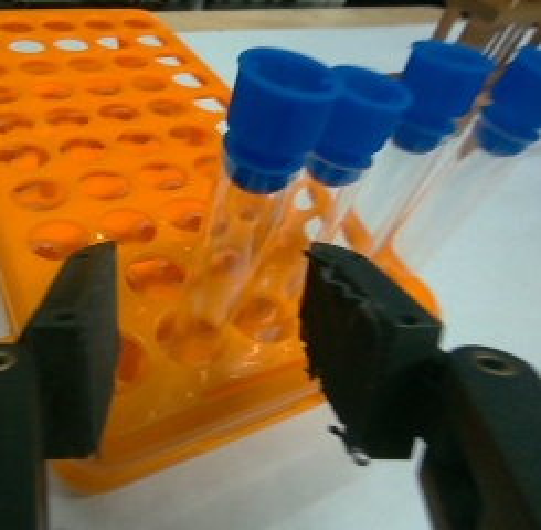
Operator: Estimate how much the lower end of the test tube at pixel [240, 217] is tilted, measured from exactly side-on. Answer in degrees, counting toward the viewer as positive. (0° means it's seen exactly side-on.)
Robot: -53
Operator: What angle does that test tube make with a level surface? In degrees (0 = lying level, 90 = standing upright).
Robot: 82 degrees
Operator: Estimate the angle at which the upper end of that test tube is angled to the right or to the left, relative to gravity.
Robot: 1 degree right
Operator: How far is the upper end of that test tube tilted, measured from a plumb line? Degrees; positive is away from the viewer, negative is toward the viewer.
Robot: -8
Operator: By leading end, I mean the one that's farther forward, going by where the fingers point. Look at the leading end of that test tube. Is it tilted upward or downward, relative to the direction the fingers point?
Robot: down
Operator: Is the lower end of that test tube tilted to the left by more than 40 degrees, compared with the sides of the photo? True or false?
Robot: false
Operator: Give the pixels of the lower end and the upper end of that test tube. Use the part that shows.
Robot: [188, 366] and [297, 54]
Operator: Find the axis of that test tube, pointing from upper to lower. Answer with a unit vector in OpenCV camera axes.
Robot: [-0.28, 0.58, 0.77]
